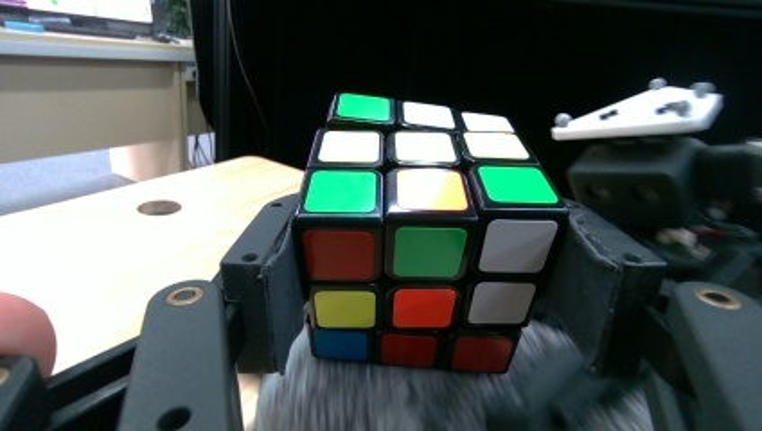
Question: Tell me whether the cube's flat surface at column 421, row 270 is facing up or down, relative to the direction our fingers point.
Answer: Down

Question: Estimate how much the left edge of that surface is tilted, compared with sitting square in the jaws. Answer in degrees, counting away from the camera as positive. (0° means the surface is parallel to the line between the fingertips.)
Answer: 1

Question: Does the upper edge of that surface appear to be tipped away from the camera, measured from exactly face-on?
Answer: No

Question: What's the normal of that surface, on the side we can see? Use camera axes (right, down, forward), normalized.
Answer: x=-0.01, y=0.56, z=-0.83

